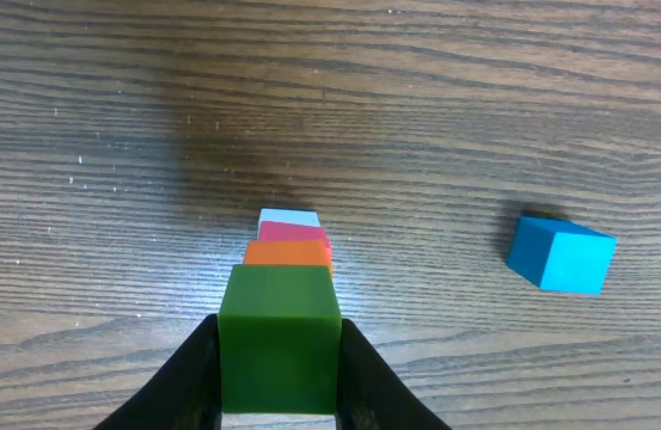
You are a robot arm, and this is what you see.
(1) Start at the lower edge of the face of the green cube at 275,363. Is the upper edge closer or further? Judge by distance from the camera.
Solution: closer
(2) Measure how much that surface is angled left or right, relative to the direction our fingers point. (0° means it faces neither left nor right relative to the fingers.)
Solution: 4° right
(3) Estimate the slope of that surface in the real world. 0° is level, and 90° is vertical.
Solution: 7°
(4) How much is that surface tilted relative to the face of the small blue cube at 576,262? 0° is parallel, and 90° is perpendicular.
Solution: 6°
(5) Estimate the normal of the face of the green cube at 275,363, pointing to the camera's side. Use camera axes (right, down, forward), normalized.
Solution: x=0.11, y=0.11, z=-0.99
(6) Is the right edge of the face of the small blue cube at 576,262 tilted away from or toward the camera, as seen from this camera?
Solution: away
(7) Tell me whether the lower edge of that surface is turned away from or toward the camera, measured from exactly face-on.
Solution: away
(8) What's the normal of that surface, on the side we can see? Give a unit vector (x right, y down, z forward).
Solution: x=0.09, y=0.21, z=-0.97
